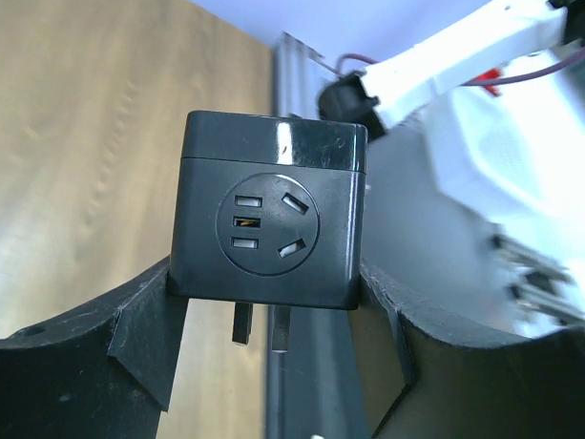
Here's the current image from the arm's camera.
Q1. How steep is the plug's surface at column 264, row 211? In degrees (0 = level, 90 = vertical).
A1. 42°

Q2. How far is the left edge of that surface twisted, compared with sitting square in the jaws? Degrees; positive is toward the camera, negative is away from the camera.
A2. 1

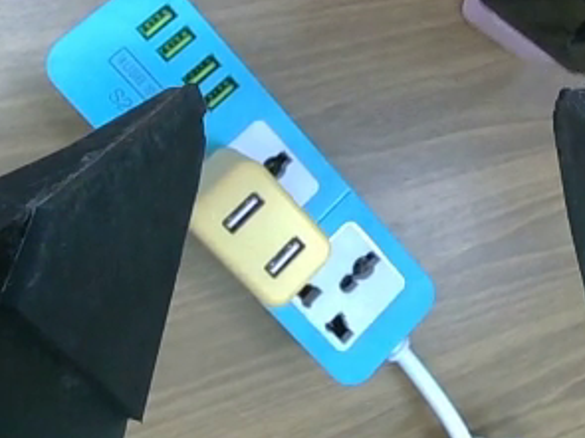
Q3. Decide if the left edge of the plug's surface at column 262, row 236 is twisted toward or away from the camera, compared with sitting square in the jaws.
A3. toward

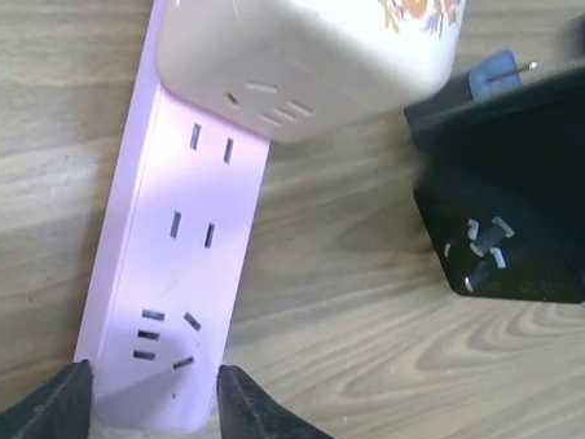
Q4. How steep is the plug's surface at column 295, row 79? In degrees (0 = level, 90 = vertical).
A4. 88°

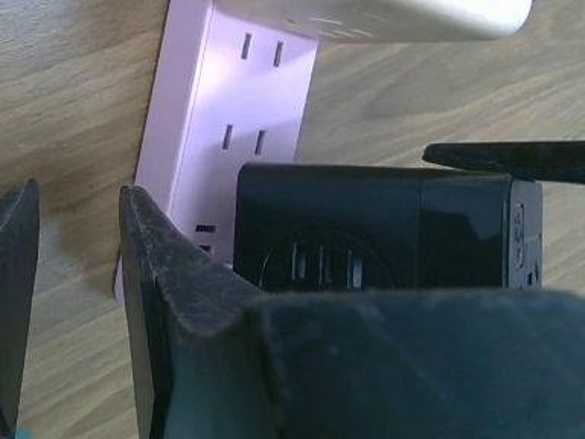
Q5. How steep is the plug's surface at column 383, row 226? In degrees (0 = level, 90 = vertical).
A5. 71°

